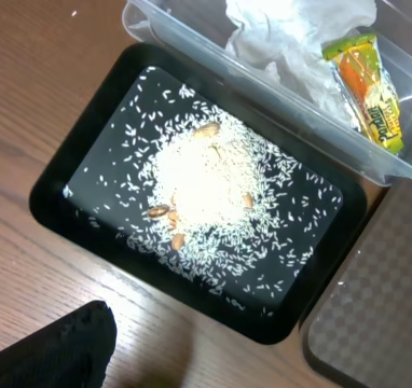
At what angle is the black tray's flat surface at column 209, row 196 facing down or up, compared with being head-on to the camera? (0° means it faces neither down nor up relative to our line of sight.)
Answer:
down by 4 deg
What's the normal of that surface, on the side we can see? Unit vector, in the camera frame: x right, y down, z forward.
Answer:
x=0.00, y=0.07, z=-1.00
